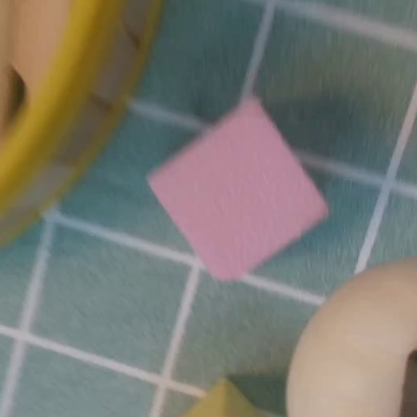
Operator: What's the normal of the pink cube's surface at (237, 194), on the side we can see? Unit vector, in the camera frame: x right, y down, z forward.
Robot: x=-0.06, y=0.13, z=-0.99
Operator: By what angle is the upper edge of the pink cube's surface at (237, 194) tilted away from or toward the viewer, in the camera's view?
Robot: 6° toward.
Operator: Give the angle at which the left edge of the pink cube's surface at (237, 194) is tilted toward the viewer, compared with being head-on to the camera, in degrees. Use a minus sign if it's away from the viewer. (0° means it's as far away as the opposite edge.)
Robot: -1
